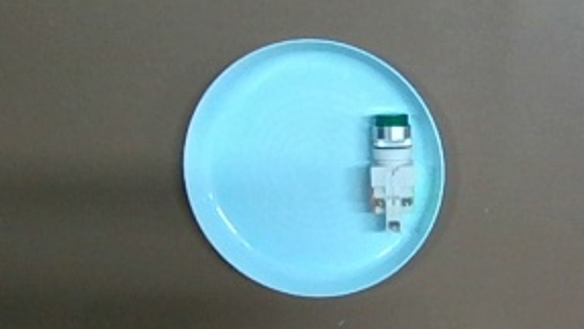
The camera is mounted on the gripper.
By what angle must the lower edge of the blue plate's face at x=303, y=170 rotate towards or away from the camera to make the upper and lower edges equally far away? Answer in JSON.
{"turn": "towards", "degrees": 9}
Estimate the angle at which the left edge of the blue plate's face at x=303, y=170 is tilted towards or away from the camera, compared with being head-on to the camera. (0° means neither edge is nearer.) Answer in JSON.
{"direction": "away", "degrees": 10}
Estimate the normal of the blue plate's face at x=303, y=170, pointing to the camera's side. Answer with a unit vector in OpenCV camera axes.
x=-0.18, y=0.15, z=-0.97
